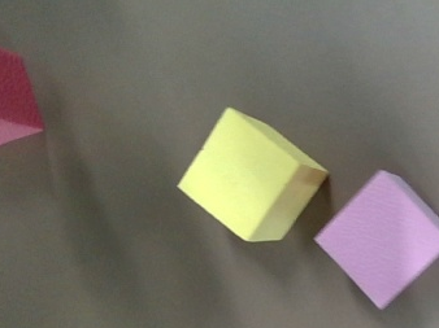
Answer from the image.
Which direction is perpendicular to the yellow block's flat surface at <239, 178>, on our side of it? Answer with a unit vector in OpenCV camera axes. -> x=-0.47, y=-0.08, z=-0.88
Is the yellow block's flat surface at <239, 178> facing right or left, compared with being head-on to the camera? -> Left
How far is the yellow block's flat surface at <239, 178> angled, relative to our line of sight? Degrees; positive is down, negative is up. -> -4
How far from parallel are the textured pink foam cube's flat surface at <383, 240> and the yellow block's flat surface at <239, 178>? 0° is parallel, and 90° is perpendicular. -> 1°
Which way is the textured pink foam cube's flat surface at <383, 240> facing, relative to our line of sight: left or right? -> Left
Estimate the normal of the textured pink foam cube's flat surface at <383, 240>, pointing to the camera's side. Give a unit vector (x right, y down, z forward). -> x=-0.48, y=-0.09, z=-0.87
